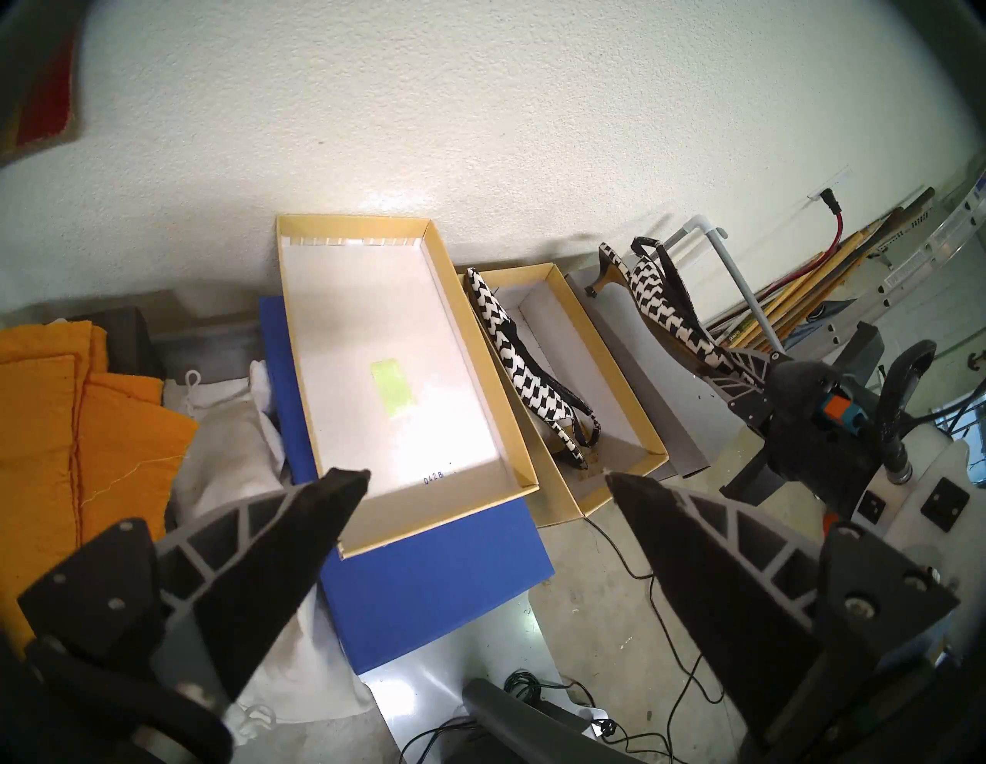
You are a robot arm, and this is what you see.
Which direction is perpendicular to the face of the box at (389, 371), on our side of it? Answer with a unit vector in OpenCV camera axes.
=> x=0.38, y=-0.43, z=-0.82
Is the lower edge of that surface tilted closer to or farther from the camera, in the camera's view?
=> closer
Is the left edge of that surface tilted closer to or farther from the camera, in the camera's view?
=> closer
